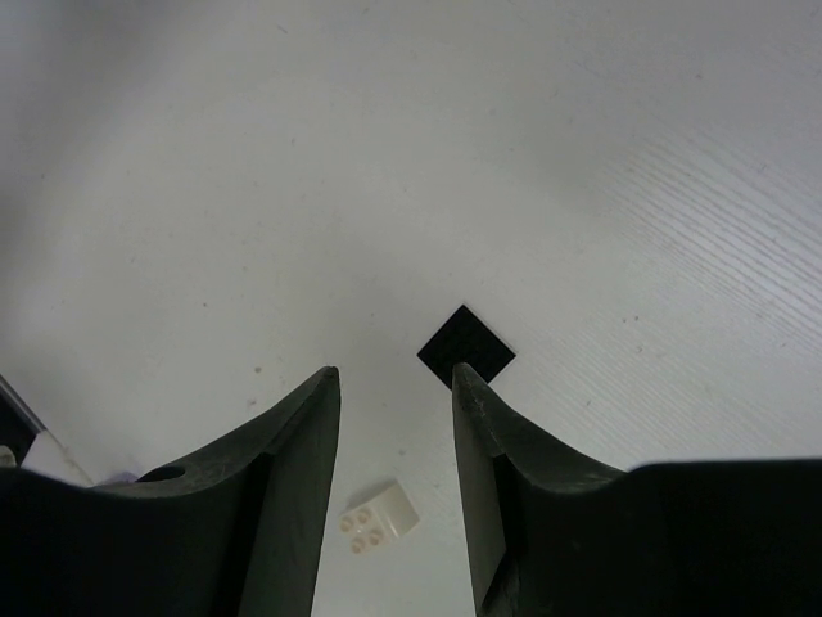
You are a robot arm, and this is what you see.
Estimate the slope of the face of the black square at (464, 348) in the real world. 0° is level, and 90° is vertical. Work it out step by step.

Normal (right, down, forward): x=-0.35, y=0.05, z=-0.94
Up: x=-0.34, y=0.06, z=-0.94
Result: 0°.

